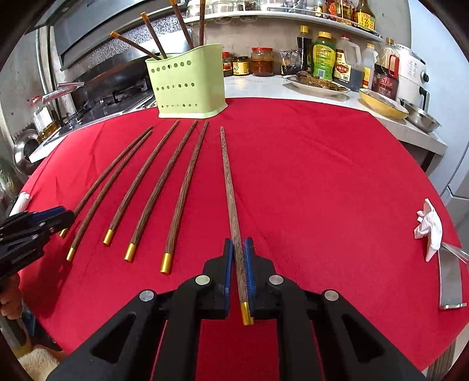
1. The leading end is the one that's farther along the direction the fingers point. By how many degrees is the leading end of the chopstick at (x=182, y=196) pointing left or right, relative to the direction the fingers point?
1 degree right
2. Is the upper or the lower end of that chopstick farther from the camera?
upper
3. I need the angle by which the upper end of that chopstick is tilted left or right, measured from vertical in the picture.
16 degrees right
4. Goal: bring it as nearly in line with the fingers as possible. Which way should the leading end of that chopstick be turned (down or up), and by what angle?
turn it 33 degrees down
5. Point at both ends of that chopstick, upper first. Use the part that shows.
(x=207, y=120) and (x=164, y=273)
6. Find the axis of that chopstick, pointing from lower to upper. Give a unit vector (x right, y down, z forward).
x=0.02, y=-0.71, z=0.70
